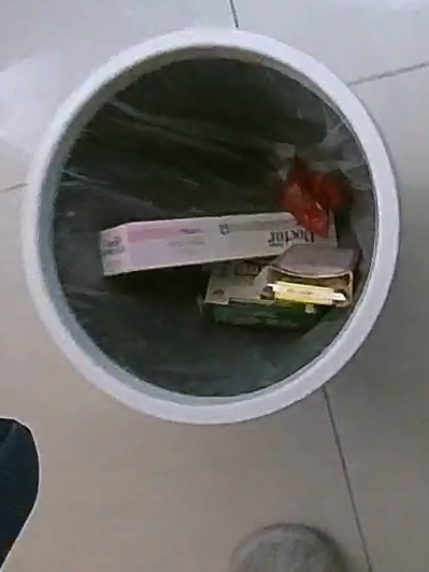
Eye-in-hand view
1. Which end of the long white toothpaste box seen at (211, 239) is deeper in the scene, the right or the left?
The right end.
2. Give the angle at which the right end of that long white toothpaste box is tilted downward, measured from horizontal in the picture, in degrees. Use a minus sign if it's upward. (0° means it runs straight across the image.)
-6
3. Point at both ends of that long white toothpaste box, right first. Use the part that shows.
(324, 228) and (100, 251)
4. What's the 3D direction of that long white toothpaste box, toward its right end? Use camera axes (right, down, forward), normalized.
x=0.85, y=-0.13, z=0.51
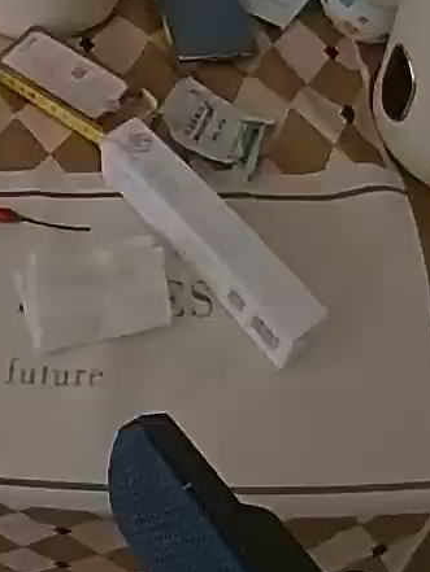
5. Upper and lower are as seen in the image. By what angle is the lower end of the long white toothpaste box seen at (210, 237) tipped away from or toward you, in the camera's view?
Toward me by 21 deg.
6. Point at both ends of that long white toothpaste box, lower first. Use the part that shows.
(305, 345) and (109, 132)
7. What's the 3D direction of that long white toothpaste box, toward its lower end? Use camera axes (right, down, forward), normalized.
x=0.65, y=0.70, z=-0.31
